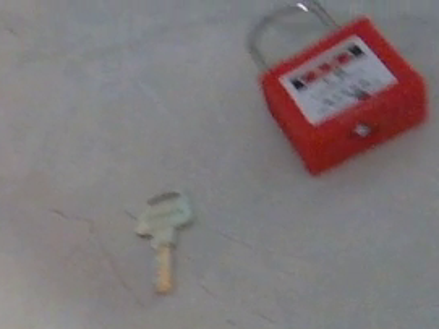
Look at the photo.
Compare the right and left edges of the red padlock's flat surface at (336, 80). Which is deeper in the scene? left
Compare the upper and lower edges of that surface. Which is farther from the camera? upper
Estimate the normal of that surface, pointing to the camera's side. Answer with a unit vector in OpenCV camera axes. [-0.29, -0.64, -0.72]
